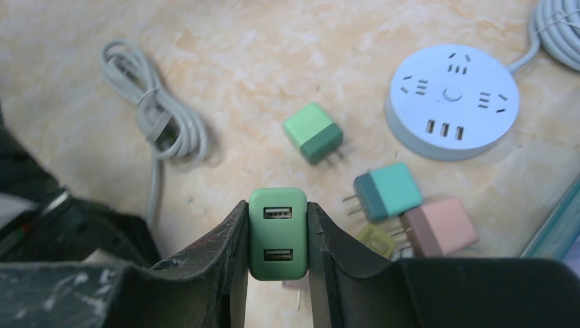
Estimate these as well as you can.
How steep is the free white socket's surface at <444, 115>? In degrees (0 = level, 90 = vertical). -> 1°.
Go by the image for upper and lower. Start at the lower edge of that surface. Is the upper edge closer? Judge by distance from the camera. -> No.
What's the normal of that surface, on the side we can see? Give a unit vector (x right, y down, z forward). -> x=-0.14, y=-0.31, z=-0.94
